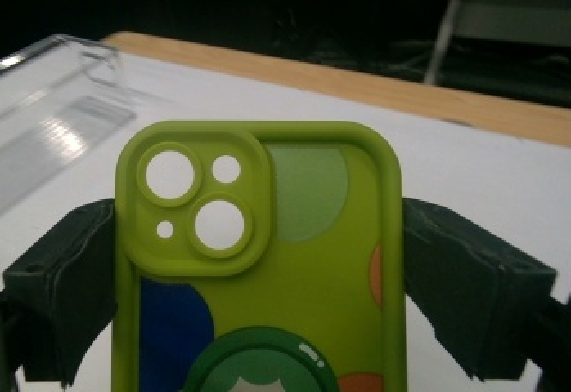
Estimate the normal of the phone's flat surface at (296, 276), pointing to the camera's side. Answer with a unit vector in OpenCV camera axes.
x=0.11, y=-0.07, z=-0.99

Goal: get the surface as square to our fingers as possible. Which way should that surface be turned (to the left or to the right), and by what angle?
Turn it to the right by 4 degrees.

